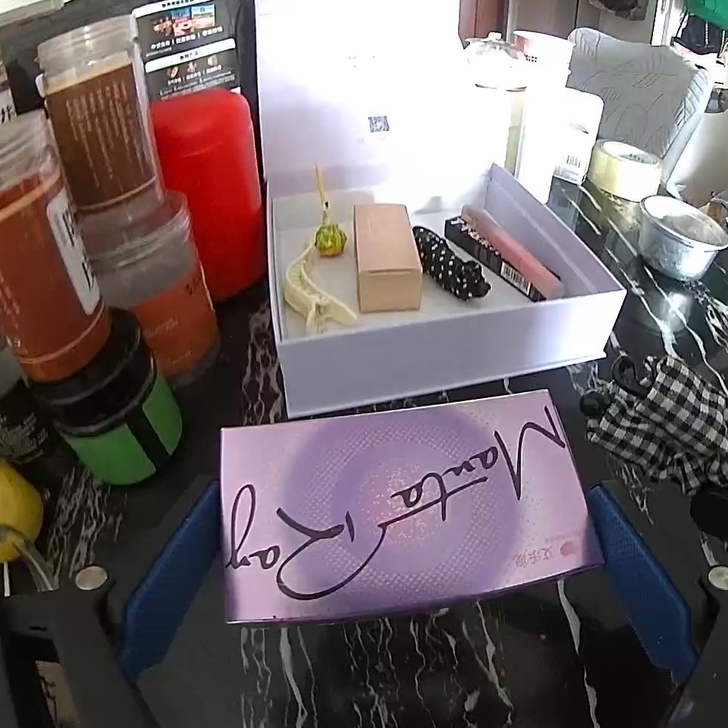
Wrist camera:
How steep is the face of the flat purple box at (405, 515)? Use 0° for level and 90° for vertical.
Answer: 11°
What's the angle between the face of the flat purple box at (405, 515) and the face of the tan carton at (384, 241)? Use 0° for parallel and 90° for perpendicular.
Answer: 10°
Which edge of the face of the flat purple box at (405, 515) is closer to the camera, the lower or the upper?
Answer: lower
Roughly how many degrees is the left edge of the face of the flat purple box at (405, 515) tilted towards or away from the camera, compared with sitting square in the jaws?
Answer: 2° towards
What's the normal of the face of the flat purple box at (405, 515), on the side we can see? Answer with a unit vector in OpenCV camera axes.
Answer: x=-0.03, y=-0.54, z=-0.84
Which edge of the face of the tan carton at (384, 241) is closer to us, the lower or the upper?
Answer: lower
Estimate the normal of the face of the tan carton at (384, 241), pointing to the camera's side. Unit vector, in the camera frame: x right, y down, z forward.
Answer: x=-0.01, y=-0.68, z=-0.74
